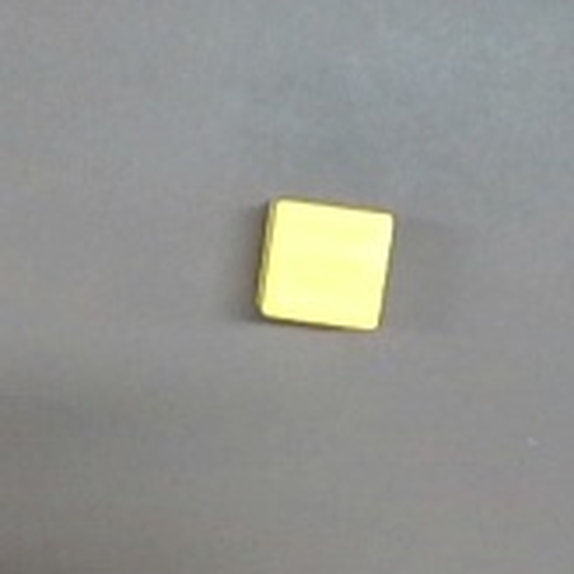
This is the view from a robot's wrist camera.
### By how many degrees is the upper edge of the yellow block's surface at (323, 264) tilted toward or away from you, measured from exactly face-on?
1 degree toward me

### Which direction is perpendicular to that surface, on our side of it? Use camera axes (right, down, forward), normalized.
(-0.01, 0.03, -1.00)

